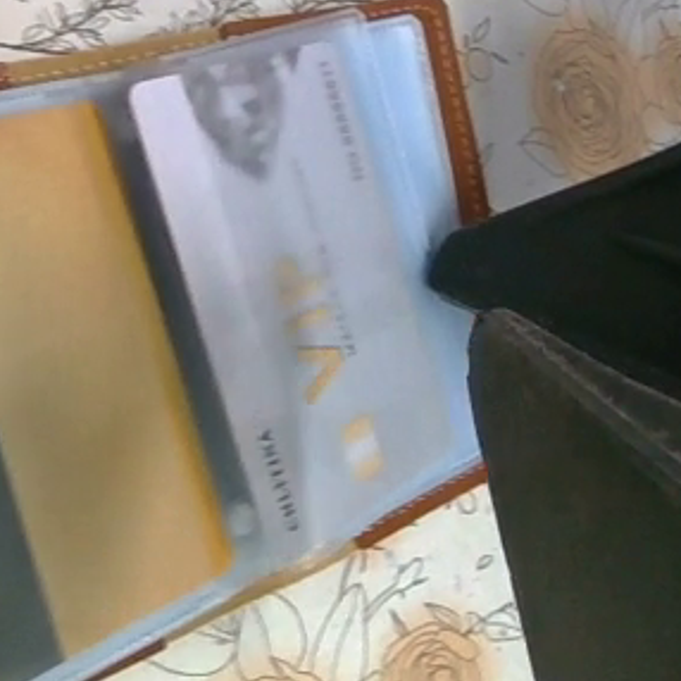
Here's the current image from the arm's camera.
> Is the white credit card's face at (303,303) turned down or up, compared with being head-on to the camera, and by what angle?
up by 4 degrees
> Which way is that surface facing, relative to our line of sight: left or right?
right
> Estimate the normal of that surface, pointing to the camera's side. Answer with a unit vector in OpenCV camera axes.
[0.62, -0.03, -0.78]
